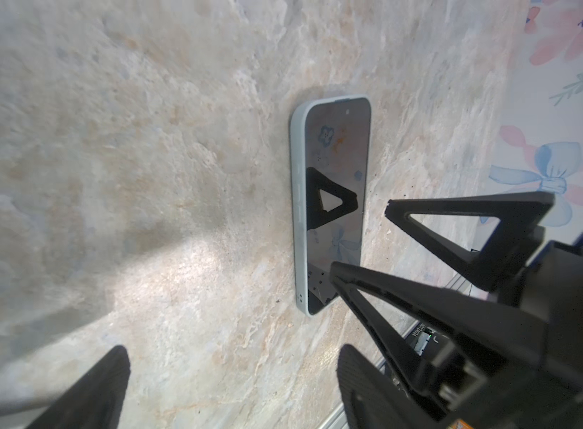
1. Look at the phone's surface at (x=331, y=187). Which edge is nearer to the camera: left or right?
left
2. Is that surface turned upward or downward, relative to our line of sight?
down
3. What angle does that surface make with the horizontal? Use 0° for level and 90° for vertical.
1°
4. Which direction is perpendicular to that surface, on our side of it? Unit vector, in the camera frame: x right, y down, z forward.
[0.73, 0.23, -0.65]
